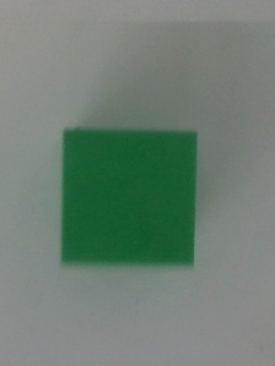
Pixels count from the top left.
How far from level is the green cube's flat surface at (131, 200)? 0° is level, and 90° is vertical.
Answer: 1 degree
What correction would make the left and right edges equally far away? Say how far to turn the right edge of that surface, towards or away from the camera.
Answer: turn it 6 degrees towards the camera
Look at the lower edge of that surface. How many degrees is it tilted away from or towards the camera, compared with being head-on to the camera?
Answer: 1 degree towards
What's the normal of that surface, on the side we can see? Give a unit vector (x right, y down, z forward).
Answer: (0.11, -0.04, -0.99)
